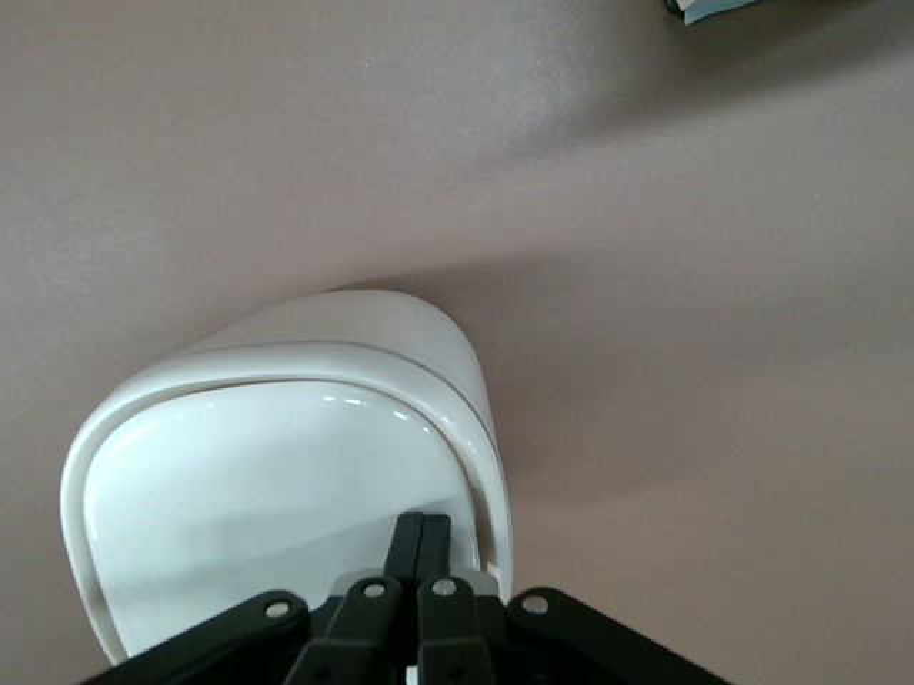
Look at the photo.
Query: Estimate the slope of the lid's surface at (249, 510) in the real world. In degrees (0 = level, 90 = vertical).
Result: 1 deg
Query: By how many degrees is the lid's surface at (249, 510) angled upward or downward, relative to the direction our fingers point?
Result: downward by 11 deg
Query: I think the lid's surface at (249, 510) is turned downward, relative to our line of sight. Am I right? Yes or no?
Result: yes
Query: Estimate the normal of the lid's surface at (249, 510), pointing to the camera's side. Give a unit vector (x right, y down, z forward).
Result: x=-0.02, y=0.31, z=-0.95
